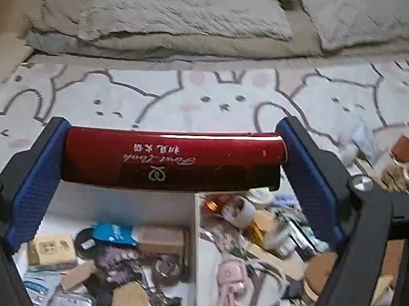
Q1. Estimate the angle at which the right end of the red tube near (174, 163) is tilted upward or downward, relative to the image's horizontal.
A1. 1 degree down

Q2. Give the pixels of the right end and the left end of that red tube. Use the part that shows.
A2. (286, 160) and (62, 155)

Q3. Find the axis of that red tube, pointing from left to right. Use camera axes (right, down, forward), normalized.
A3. x=1.00, y=0.01, z=0.07

